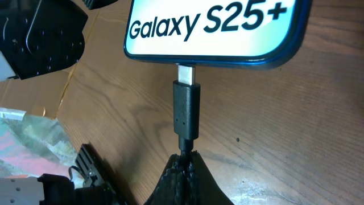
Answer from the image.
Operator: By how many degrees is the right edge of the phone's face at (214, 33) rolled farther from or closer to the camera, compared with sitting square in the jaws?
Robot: Closer to the camera by 38°.
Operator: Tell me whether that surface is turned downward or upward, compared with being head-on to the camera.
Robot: Upward.
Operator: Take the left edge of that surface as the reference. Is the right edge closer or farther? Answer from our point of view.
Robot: Closer.
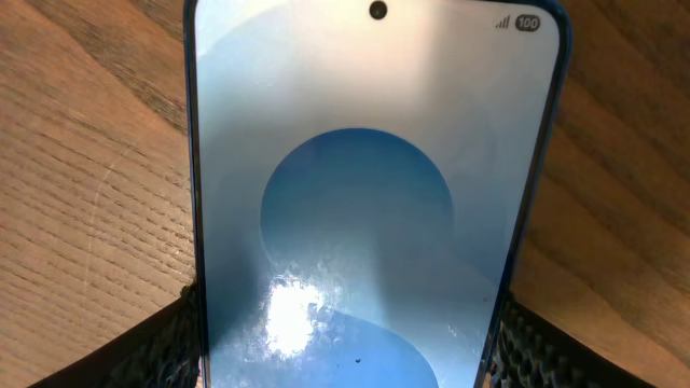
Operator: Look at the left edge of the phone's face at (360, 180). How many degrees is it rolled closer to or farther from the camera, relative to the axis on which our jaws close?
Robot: Farther from the camera by 2°.
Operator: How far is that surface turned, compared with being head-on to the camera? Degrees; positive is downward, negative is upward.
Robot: 15
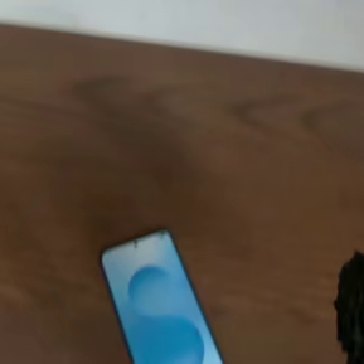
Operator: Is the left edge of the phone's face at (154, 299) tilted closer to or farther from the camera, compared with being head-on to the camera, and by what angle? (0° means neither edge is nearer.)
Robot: Closer to the camera by 7°.
